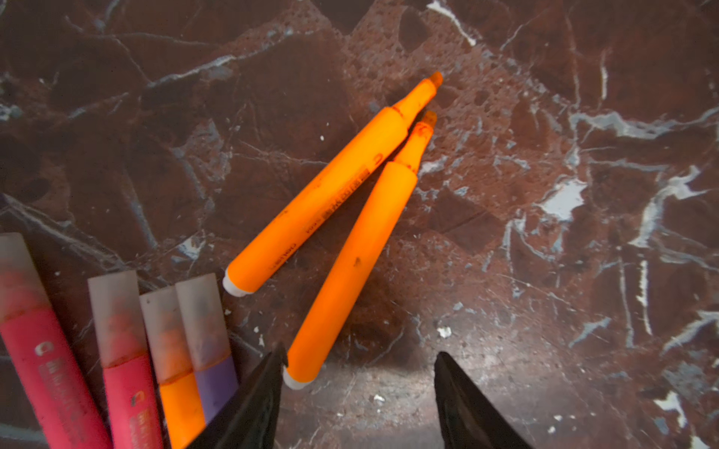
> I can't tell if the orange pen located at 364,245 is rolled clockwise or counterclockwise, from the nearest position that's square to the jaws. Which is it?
CW
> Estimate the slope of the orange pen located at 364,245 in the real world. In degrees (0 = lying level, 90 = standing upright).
1°
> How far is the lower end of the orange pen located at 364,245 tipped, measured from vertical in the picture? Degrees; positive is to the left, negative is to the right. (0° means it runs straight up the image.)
28
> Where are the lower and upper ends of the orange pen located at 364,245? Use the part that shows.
289,387 and 434,112
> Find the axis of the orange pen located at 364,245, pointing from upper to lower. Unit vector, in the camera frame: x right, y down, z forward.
[-0.49, 0.87, 0.01]
